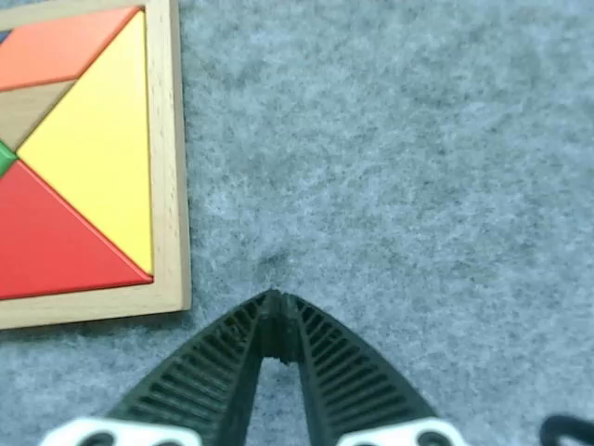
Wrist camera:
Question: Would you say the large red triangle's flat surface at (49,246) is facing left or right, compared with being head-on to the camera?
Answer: Left.

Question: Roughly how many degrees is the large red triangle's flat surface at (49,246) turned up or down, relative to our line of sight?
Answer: 8 deg up.

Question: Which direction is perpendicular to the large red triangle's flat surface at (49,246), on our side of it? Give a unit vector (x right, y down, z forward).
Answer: (-0.15, -0.16, -0.98)

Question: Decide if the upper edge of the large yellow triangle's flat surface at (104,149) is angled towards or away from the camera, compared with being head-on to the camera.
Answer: Away from the camera.

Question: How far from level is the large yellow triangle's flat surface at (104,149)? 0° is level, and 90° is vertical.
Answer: 1 deg.

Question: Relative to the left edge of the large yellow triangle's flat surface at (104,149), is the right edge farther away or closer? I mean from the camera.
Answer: Closer.

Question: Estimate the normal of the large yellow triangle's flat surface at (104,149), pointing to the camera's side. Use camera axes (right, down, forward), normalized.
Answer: (-0.13, -0.17, -0.98)

